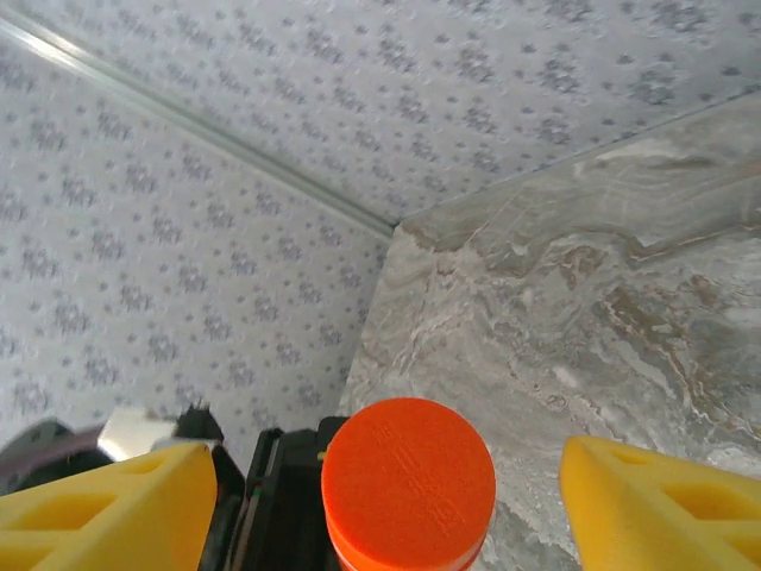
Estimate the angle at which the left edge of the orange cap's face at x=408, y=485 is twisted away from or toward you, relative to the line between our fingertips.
1 deg away

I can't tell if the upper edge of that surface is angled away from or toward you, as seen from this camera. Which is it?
away

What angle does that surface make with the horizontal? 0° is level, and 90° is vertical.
53 deg

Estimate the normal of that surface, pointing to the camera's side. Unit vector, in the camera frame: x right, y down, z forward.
(-0.03, -0.58, -0.81)

